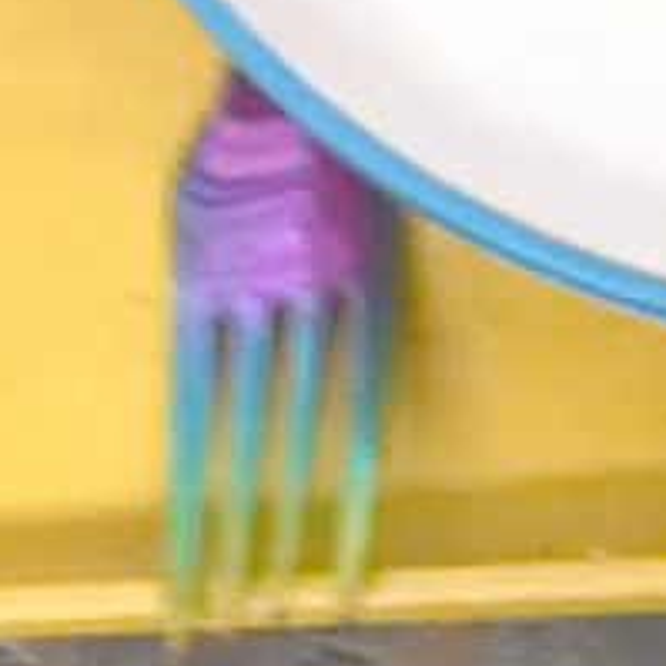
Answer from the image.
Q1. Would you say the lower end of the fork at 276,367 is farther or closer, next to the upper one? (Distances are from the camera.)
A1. Closer

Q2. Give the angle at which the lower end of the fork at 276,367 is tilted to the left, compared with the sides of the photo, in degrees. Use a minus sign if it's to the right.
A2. 1

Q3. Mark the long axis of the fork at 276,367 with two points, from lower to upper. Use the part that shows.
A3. 272,634 and 281,85

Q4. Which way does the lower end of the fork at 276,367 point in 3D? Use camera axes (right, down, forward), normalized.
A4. [-0.03, 0.85, -0.53]

